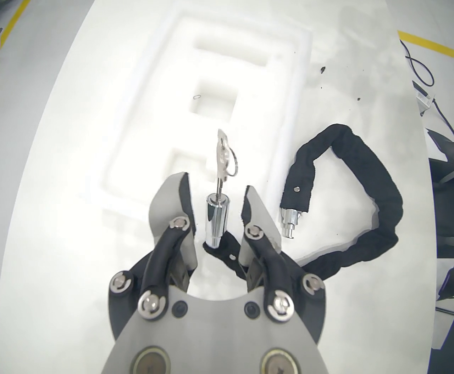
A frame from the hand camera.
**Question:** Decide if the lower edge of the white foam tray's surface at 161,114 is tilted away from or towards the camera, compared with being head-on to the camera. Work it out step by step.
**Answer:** Normal (right, down, forward): [0.09, -0.20, -0.98]
Result: towards

